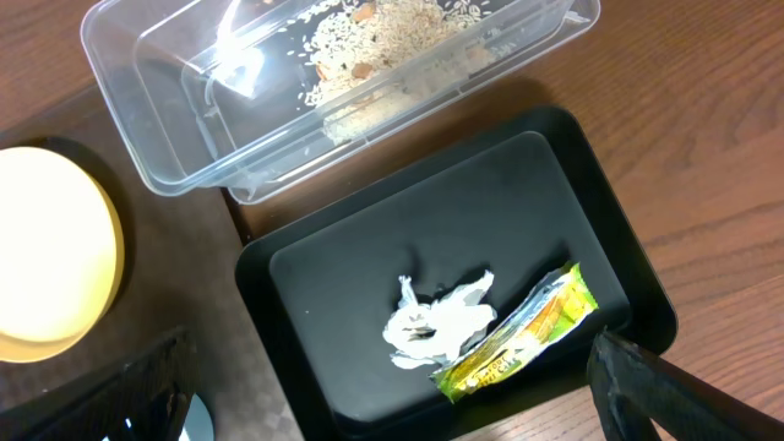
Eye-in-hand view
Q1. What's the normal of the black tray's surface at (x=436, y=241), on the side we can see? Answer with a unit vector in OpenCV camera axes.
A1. x=-0.12, y=-0.02, z=-0.99

